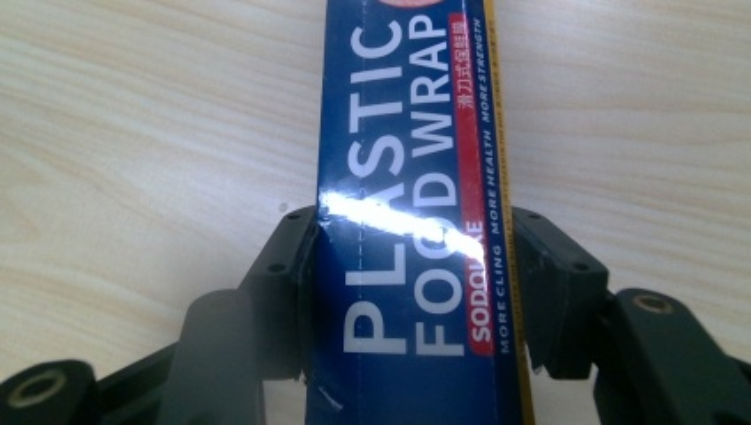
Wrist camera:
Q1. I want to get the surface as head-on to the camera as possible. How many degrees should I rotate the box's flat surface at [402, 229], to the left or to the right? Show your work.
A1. Normal (right, down, forward): (-0.19, -0.35, -0.92)
Result: turn it right by 8°

